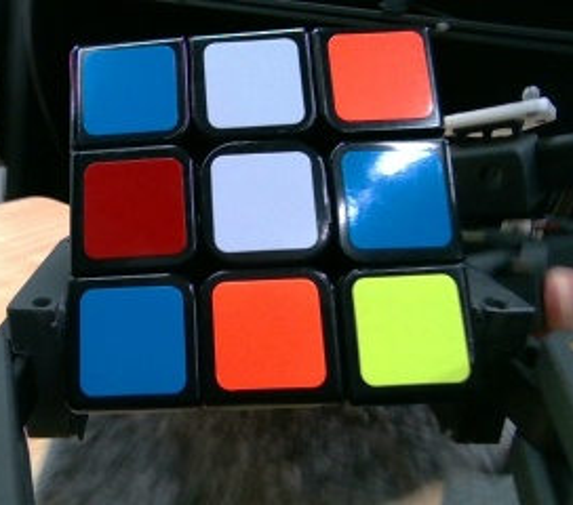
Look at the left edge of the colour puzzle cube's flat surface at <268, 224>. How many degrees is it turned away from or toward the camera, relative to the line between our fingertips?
5 degrees away
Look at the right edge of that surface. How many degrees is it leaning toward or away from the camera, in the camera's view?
4 degrees away
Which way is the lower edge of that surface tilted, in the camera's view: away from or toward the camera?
toward
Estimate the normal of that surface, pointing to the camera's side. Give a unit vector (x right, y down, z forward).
(0.10, -0.12, -0.99)
